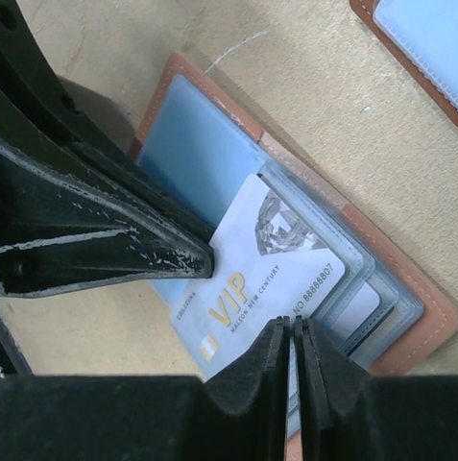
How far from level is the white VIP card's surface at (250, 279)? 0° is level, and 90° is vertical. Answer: 5°
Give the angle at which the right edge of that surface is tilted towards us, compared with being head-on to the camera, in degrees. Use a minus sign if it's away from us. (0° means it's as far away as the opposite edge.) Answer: 38
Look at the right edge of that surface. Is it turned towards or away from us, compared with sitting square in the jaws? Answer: towards us
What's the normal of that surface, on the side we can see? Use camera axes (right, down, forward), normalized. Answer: (-0.65, 0.07, -0.76)
